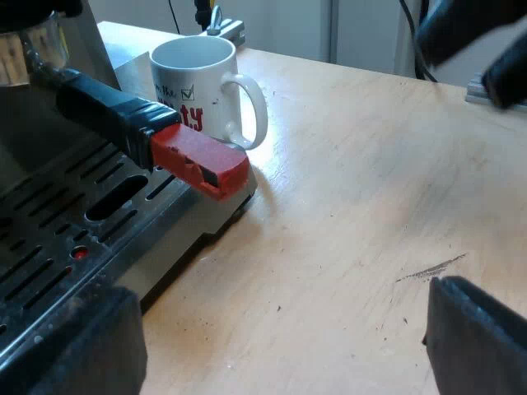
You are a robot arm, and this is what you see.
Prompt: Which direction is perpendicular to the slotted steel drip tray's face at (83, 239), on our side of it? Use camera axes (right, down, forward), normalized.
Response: [-0.04, -0.79, -0.62]

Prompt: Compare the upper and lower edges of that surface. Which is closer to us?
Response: Lower

